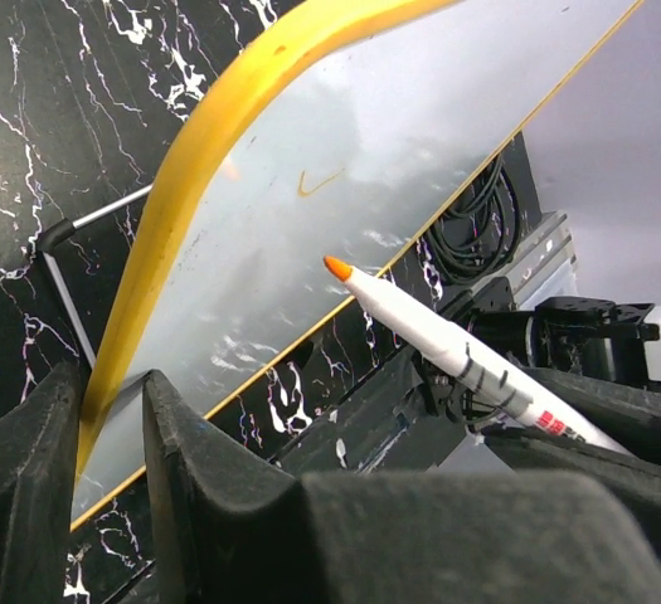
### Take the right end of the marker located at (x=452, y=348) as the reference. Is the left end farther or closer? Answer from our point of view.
Closer.

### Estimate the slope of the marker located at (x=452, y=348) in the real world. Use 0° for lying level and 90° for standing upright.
14 degrees.

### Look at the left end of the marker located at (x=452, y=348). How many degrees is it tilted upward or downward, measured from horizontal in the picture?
Up by 34 degrees.

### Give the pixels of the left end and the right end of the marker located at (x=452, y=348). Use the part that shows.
(x=323, y=260) and (x=620, y=463)

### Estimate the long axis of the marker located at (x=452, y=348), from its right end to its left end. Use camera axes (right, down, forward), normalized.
x=-0.71, y=-0.50, z=-0.50

